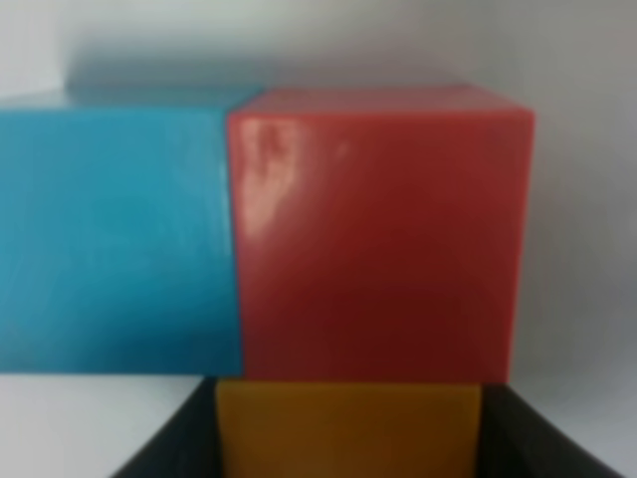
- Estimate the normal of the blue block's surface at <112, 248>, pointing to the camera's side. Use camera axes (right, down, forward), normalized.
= [-0.06, 0.31, -0.95]
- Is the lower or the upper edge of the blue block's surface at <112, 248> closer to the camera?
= Upper
